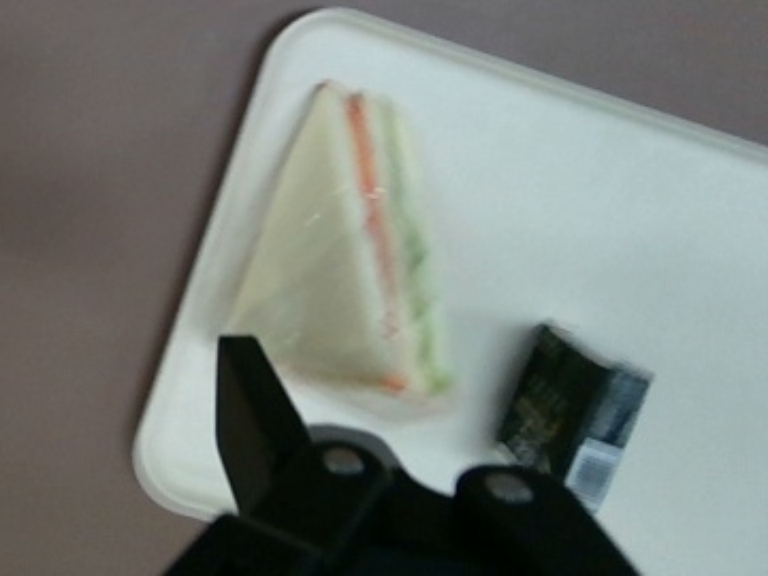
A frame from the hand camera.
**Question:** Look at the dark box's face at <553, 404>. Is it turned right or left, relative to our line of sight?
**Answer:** left

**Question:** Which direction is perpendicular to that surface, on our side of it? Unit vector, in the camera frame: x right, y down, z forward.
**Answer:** (-0.85, -0.29, -0.44)

